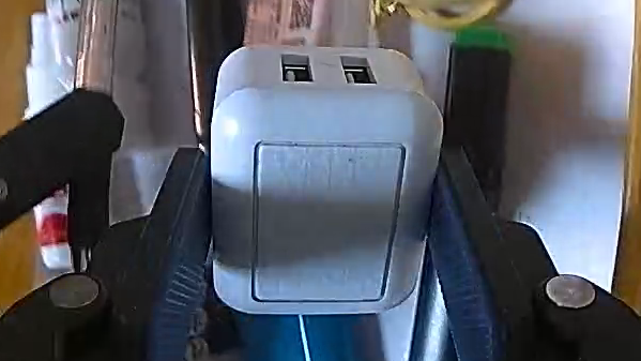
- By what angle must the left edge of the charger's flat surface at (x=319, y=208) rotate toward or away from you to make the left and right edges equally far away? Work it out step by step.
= Normal (right, down, forward): x=0.02, y=0.47, z=-0.88
Result: turn it 1° away from me
